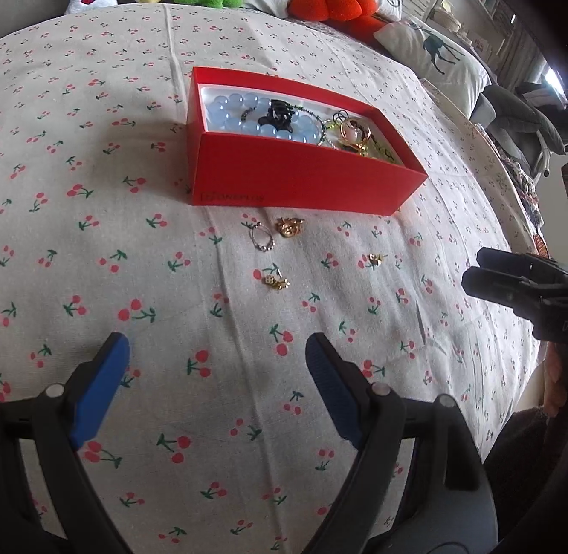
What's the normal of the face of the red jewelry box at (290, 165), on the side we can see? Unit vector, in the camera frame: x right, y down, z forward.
[0.21, 0.91, -0.35]
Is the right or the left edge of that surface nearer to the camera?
Left
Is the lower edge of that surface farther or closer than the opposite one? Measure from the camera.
Farther
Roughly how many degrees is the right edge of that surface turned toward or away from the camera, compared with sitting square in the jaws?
6° away
